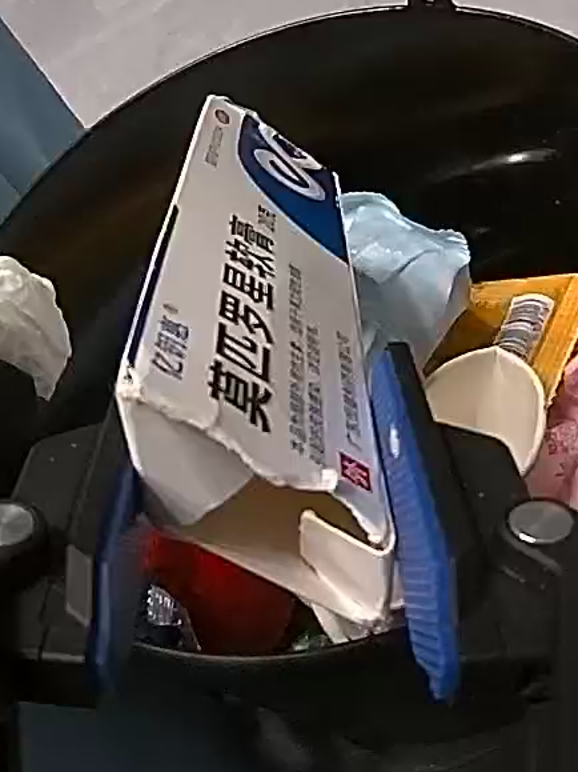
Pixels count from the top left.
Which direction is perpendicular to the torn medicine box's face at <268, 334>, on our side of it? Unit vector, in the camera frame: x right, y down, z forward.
x=0.46, y=-0.58, z=-0.67
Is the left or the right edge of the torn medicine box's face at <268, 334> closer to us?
left
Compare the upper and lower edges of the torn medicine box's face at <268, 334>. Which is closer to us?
lower
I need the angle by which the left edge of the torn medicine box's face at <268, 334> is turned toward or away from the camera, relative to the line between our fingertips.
26° toward
